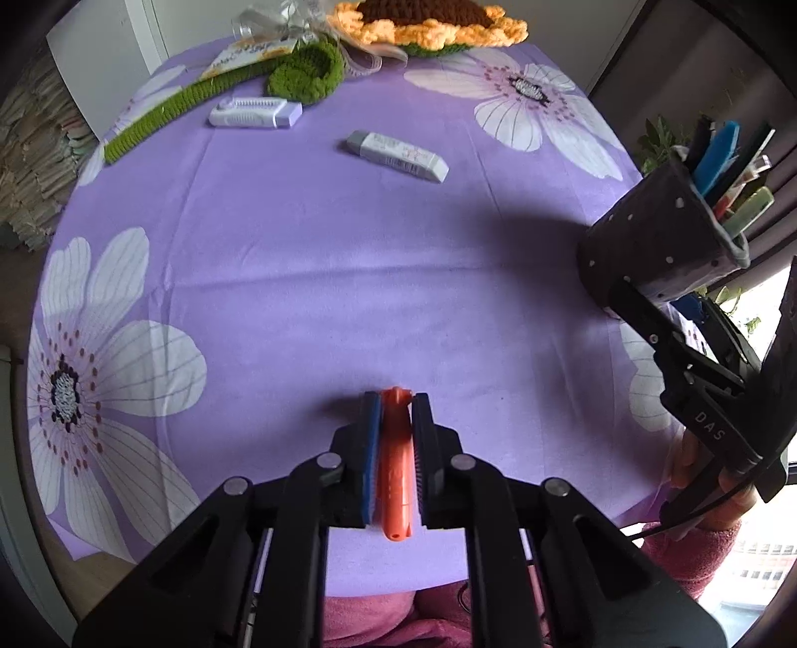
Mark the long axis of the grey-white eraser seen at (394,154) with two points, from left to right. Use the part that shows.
(339,137) and (447,174)
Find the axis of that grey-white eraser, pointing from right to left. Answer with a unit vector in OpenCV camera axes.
[-0.92, -0.39, -0.03]
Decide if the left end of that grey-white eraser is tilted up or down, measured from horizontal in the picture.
Up.
